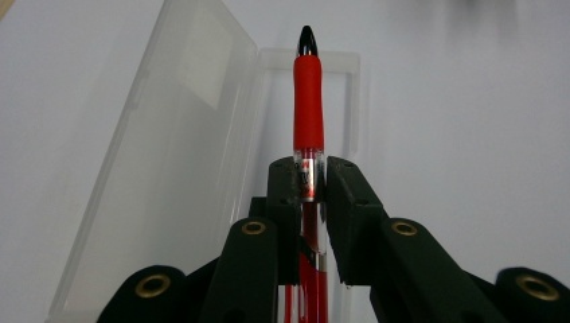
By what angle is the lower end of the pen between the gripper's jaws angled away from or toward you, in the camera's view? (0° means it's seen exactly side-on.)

11° toward me.

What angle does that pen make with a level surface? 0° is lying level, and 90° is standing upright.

11°.

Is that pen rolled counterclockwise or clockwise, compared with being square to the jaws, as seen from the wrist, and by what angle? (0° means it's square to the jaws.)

1° counterclockwise.

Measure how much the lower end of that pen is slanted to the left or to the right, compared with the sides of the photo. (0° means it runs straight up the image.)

2° to the right.

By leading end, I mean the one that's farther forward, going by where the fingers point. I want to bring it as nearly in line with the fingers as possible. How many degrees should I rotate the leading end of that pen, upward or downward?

Turn it 62° downward.

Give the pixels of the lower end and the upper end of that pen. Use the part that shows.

(x=316, y=322) and (x=305, y=26)

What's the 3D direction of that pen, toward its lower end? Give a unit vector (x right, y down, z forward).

[0.02, 0.98, -0.19]

